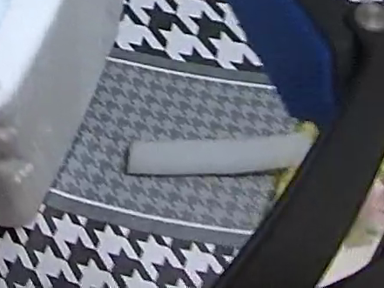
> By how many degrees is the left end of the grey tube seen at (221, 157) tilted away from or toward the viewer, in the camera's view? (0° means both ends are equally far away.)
Toward the viewer by 8 degrees
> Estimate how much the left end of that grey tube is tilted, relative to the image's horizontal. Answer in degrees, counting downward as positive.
4
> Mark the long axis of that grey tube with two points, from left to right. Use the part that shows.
(127, 159) and (315, 146)
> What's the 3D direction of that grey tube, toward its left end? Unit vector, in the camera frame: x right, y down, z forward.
(-1.00, -0.02, -0.08)
